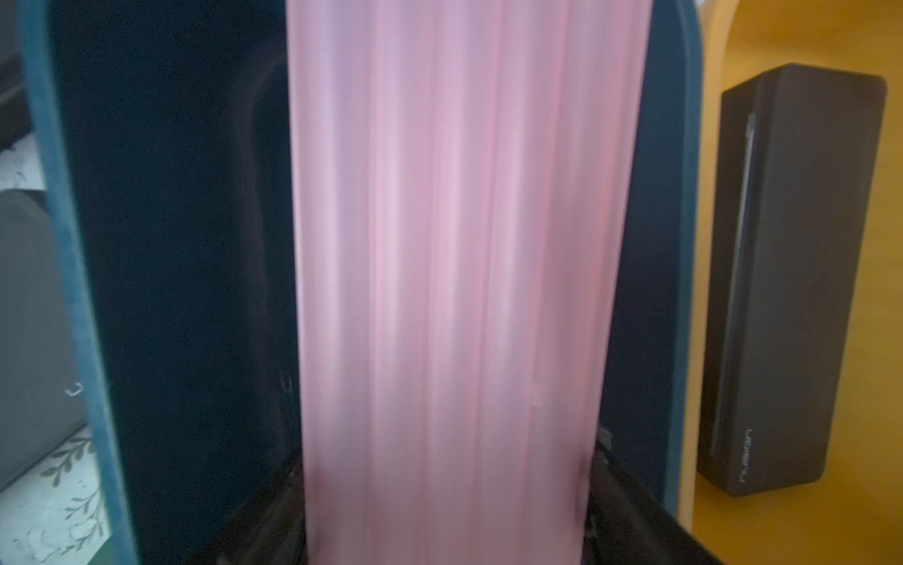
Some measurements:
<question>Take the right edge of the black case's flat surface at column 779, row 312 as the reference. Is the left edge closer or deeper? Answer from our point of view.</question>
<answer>closer</answer>
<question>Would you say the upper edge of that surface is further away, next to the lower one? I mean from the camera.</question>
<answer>no</answer>
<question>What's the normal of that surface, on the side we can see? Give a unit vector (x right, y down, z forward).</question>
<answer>x=0.22, y=0.15, z=-0.96</answer>
